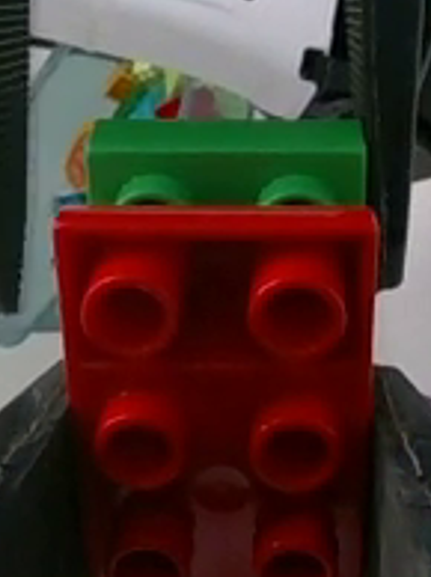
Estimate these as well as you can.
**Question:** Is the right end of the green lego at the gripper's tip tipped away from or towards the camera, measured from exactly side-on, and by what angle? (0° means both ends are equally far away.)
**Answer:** Towards by 4°.

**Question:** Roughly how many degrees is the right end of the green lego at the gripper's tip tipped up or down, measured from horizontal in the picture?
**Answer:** Down by 1°.

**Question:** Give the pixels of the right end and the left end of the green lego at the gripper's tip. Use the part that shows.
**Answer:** column 364, row 164 and column 87, row 161

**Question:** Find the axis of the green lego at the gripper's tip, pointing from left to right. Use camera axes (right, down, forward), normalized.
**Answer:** [1.00, 0.01, -0.07]

